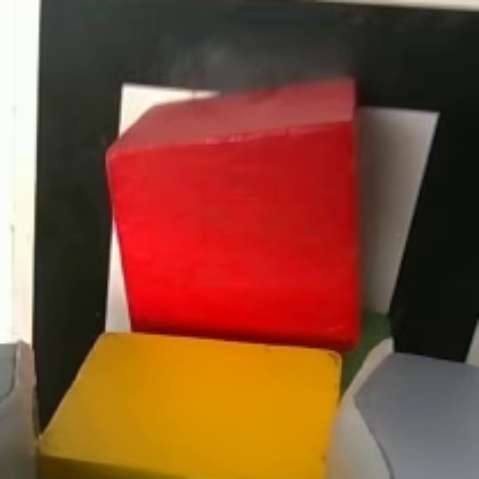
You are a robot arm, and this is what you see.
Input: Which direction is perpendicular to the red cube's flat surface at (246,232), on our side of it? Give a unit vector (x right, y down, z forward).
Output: x=-0.09, y=0.30, z=-0.95
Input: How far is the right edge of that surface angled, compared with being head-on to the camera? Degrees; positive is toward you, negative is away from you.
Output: 5
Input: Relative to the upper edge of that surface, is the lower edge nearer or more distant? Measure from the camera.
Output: More distant.
